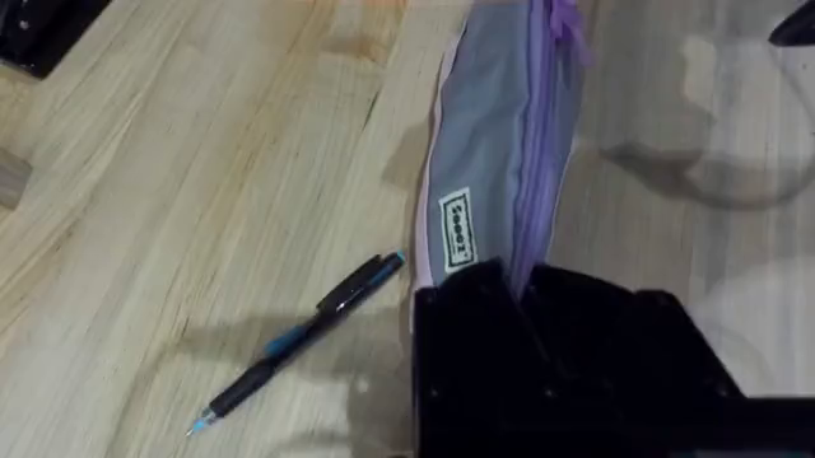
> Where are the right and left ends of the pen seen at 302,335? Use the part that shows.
399,250 and 188,436
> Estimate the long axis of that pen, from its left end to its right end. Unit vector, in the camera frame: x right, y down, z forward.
[0.72, -0.63, 0.28]
